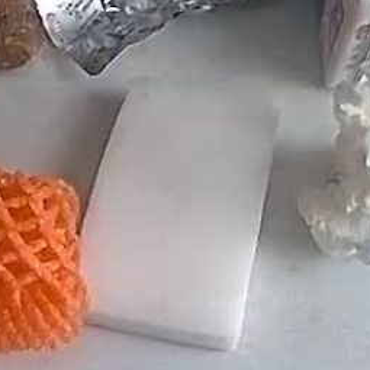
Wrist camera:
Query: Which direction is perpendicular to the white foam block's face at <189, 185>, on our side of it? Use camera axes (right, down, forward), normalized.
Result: (0.06, -0.39, -0.92)
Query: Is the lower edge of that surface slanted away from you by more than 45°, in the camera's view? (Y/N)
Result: N
